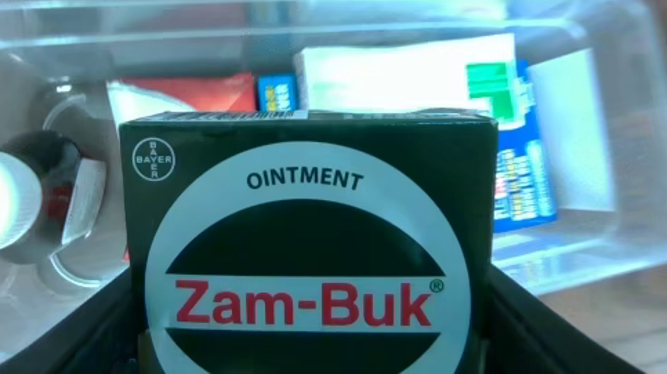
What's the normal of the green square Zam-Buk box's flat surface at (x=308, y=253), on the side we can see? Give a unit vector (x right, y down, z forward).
x=0.02, y=0.19, z=-0.98
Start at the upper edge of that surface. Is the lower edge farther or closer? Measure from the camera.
Farther
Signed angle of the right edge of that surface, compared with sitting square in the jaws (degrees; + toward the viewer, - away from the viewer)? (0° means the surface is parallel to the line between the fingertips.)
3
